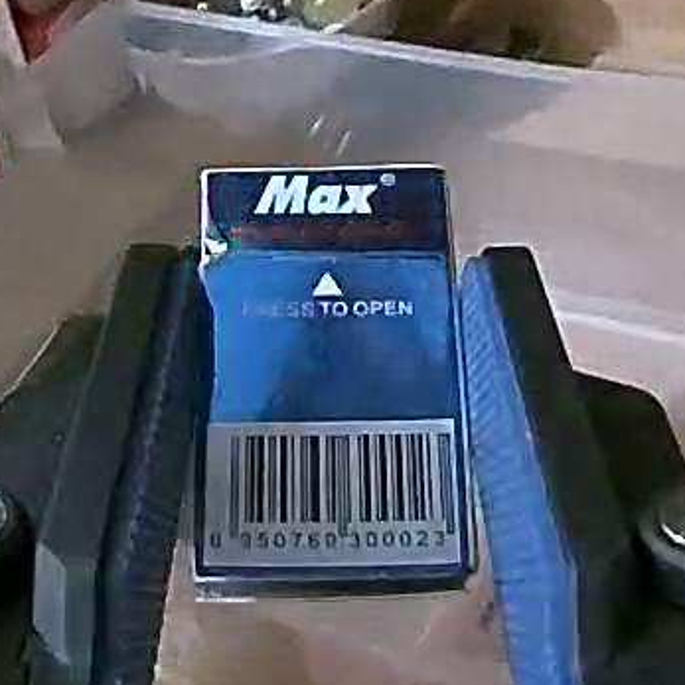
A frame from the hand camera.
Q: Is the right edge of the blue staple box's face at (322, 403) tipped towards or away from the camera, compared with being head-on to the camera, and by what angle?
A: 0°
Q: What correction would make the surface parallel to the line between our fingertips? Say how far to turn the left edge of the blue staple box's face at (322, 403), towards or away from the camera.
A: 0°
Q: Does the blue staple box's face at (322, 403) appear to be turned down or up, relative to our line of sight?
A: Up
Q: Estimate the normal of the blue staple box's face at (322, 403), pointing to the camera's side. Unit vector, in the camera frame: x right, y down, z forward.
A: [0.02, -0.44, -0.90]
